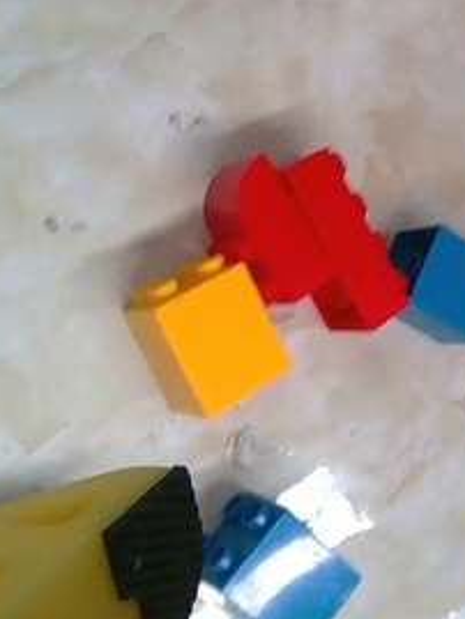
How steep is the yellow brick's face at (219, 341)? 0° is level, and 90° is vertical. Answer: 1 deg
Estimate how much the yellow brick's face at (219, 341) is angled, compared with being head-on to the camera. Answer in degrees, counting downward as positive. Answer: 2
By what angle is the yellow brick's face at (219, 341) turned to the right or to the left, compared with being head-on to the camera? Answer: to the right by 19 deg
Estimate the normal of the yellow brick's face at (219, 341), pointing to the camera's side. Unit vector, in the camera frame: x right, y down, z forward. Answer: (0.34, 0.00, -0.94)
